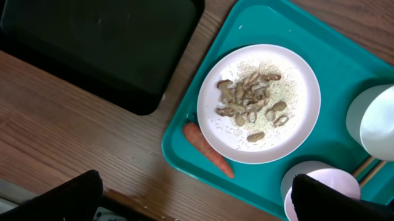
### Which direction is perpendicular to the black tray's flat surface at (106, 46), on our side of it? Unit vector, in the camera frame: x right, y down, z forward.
x=-0.01, y=0.24, z=-0.97

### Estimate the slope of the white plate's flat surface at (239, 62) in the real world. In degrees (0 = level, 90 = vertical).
2°

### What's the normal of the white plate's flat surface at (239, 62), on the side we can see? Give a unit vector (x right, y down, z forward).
x=-0.02, y=0.28, z=-0.96

